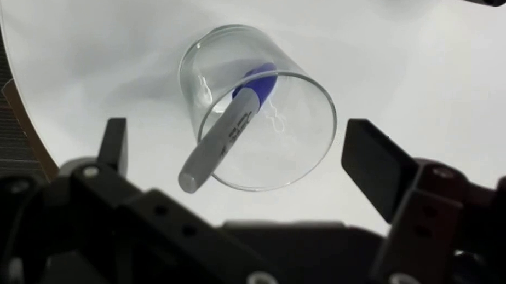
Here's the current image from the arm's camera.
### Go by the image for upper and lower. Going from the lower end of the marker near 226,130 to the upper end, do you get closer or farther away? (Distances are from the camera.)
Farther away

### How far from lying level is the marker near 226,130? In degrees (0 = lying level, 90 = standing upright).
48°

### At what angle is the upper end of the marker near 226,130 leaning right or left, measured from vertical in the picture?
Right by 36°

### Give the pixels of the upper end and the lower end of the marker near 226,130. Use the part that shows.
270,71 and 182,189

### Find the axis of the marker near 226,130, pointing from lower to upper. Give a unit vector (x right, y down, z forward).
x=0.41, y=-0.64, z=0.65

